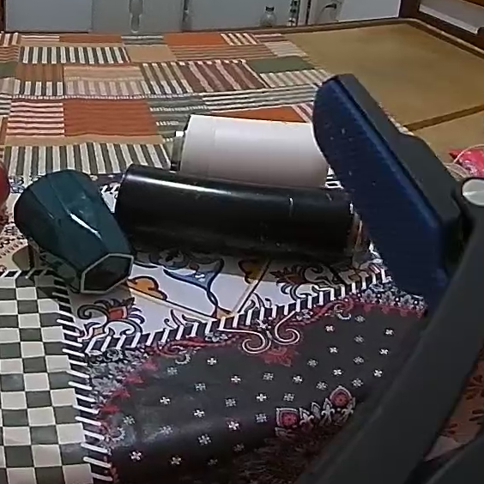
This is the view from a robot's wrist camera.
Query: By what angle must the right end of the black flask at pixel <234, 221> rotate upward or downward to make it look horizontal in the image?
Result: turn it upward by 6 deg
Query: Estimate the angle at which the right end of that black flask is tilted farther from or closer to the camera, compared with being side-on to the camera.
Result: closer to the camera by 2 deg
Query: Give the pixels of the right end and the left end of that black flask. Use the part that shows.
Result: <356, 229> and <112, 202>
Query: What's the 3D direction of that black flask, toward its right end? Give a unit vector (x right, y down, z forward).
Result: (0.99, 0.15, -0.01)
